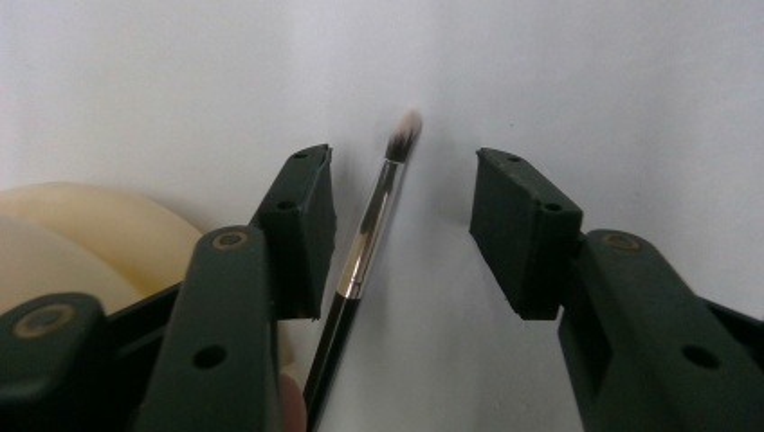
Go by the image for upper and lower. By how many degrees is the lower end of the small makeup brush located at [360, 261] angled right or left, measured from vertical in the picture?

19 degrees left

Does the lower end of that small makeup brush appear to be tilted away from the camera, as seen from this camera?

yes

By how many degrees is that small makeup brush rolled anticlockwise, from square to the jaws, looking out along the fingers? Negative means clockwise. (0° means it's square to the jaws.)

-19

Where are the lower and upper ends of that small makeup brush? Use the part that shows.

[301, 428] and [412, 110]

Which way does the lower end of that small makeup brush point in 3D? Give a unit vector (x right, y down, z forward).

[-0.33, 0.93, 0.19]

